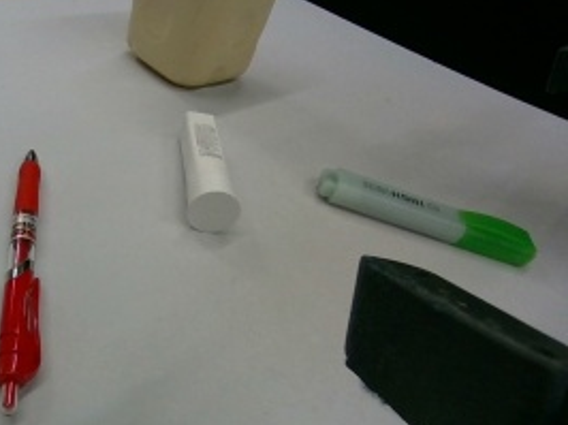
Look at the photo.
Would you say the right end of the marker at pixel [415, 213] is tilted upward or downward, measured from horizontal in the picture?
Downward.
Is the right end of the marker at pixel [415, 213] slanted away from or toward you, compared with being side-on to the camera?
Away from me.
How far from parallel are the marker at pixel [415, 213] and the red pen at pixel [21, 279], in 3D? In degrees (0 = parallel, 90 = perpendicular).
66°.
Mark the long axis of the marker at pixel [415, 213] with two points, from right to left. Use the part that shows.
[536, 253] and [318, 180]
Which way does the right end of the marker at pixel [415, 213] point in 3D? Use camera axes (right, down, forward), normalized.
x=0.92, y=0.35, z=0.19
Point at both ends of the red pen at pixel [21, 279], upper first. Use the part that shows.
[28, 150] and [14, 413]
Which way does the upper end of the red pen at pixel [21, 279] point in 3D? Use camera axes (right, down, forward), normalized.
x=-0.33, y=-0.68, z=0.66
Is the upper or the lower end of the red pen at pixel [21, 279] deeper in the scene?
The upper end.
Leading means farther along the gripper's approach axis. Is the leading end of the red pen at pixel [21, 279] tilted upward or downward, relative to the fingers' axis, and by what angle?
Upward by 29°.
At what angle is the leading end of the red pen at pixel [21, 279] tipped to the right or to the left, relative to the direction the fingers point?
To the left by 6°.
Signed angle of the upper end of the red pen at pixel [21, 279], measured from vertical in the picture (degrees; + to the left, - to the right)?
-3
